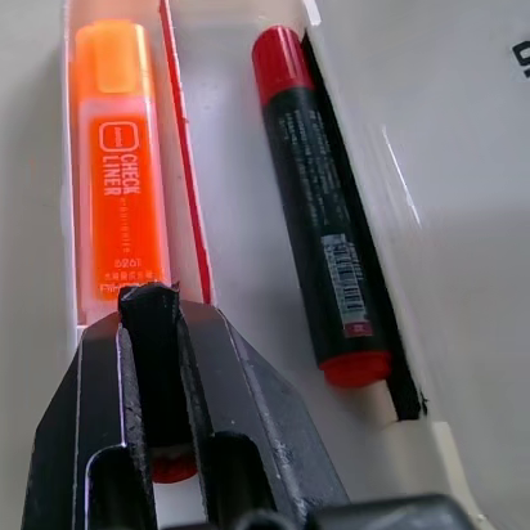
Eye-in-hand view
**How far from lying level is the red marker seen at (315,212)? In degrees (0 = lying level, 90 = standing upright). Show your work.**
Ends: upper (270,28); lower (357,387)
Axis, lower to upper (right, down, forward): x=-0.16, y=-0.87, z=0.47
Up: x=0.27, y=-0.47, z=-0.84
Result: 2°

